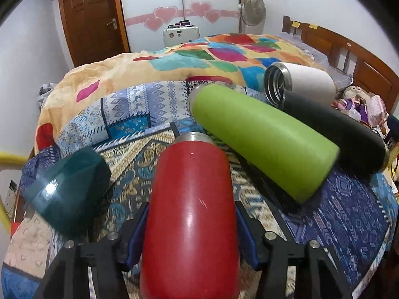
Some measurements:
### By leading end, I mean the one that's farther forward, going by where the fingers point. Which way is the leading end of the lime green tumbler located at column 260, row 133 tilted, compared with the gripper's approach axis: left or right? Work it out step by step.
Ends: left column 190, row 93; right column 322, row 182
Axis, right to left (right, down, forward): x=-0.59, y=-0.54, z=0.60
Fingers: x=-0.05, y=-0.18, z=0.98
Result: left

